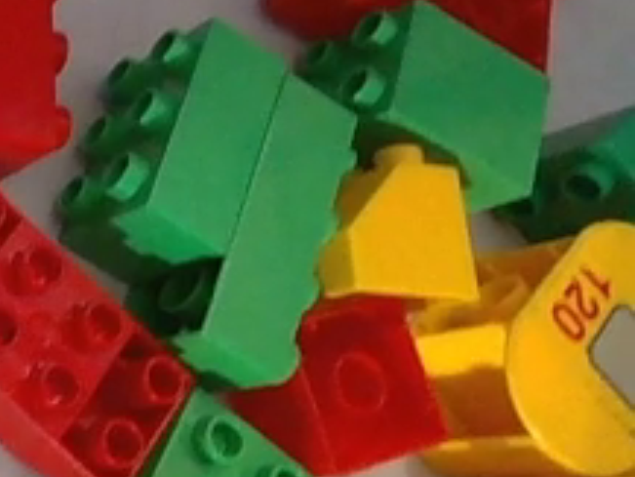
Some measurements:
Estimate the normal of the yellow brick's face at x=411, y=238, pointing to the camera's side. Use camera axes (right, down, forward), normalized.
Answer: [0.66, -0.25, -0.71]
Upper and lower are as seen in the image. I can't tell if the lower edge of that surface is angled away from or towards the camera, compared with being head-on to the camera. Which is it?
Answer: towards
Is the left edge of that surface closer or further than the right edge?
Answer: closer
